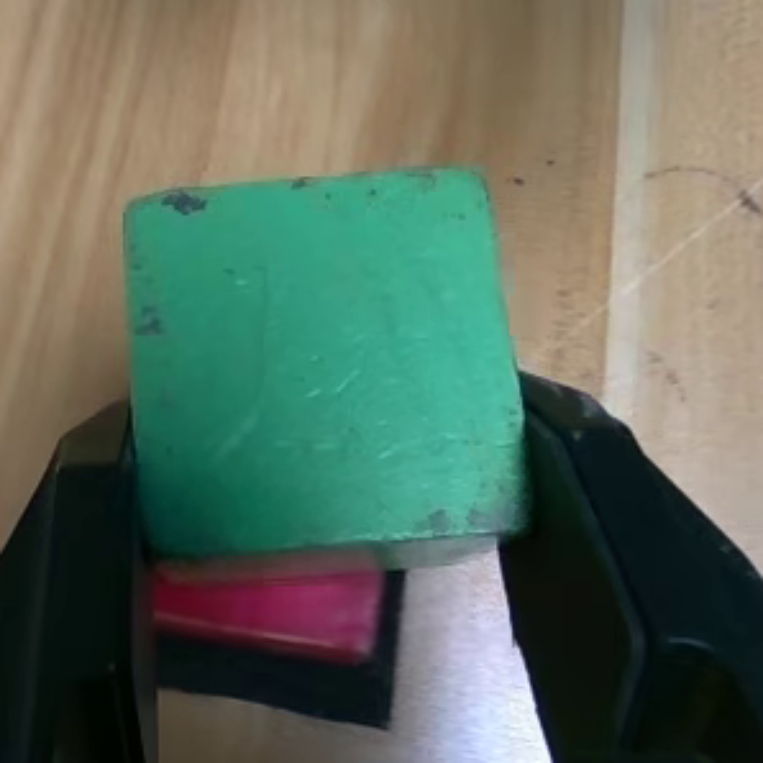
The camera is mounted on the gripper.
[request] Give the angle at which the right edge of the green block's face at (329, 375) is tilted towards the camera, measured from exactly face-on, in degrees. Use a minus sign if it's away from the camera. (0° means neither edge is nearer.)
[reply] -4
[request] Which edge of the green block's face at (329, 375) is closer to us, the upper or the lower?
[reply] Lower
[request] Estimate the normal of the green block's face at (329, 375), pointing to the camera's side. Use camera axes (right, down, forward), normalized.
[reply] (0.11, -0.29, -0.95)
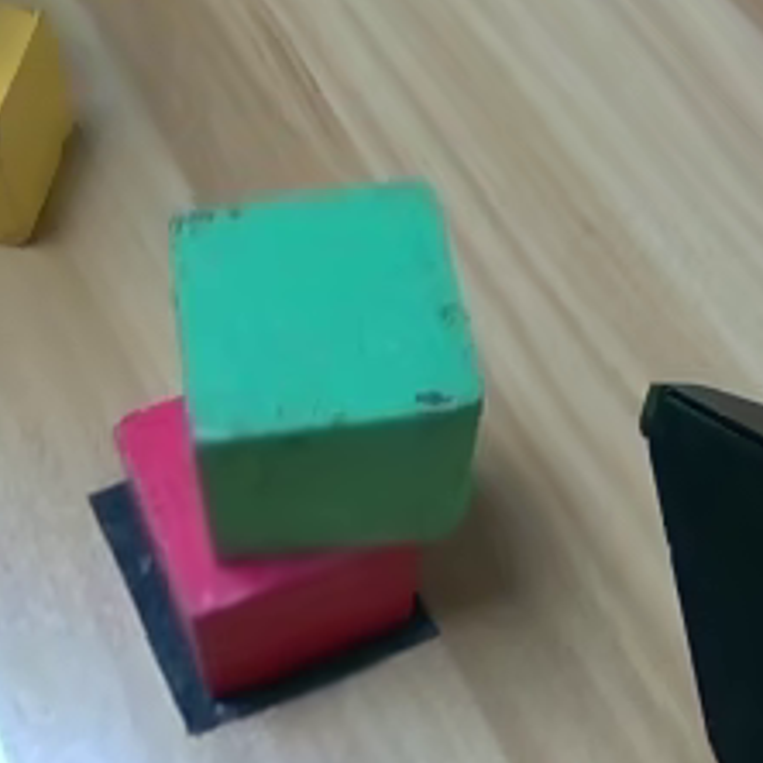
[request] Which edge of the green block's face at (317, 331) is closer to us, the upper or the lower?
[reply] Lower
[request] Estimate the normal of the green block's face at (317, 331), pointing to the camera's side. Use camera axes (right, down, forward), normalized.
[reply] (0.00, -0.53, -0.85)
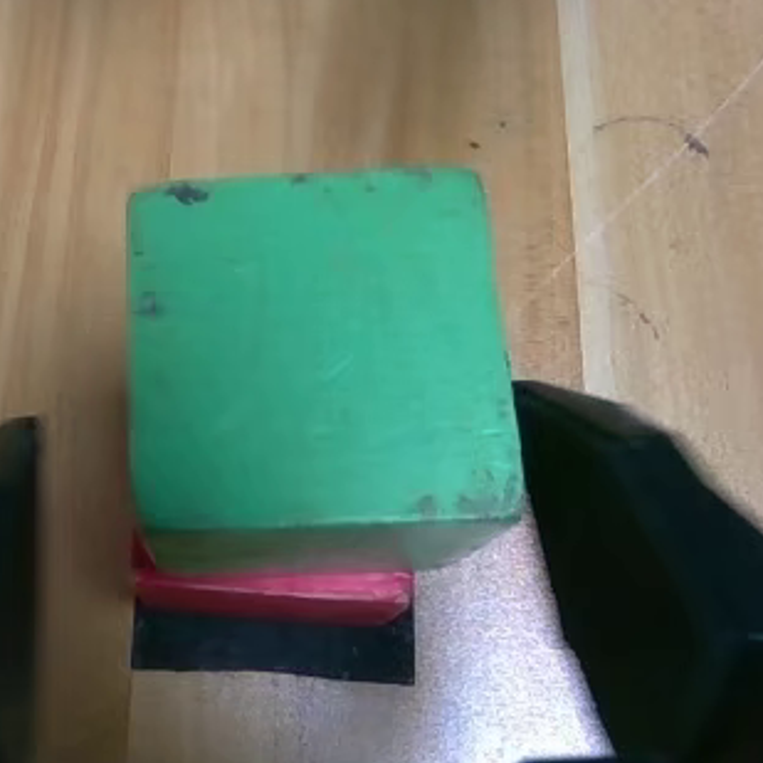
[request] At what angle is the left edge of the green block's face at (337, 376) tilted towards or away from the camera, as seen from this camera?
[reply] 3 deg towards
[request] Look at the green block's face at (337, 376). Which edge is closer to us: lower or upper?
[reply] Lower
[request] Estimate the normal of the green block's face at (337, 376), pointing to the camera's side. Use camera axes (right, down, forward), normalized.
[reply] (0.08, -0.42, -0.90)
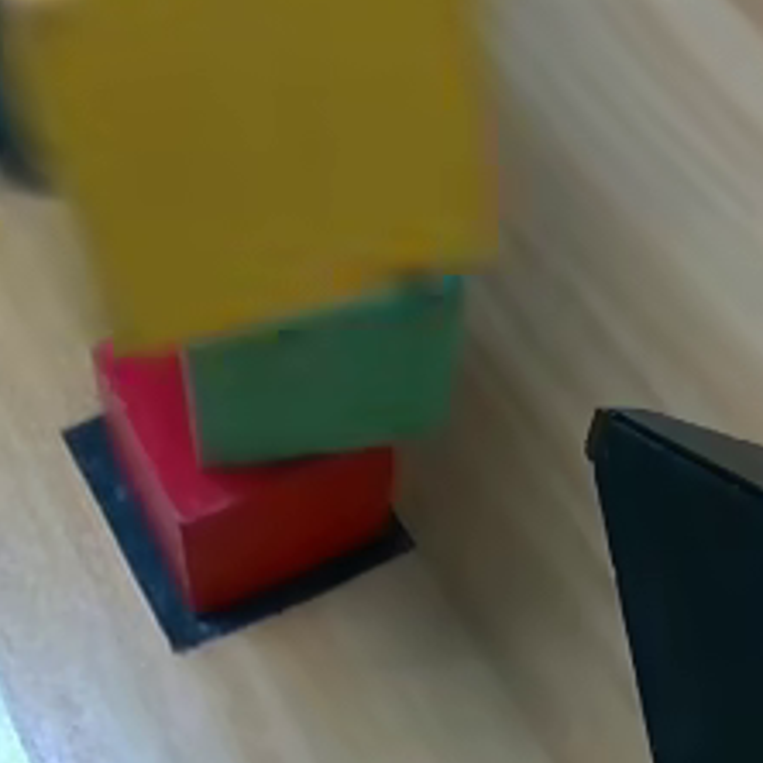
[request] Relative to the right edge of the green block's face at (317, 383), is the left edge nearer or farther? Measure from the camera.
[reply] Nearer
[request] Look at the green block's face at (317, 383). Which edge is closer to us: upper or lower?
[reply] Upper
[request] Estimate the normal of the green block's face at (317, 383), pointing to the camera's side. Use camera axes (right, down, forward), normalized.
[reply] (0.21, 0.80, -0.56)
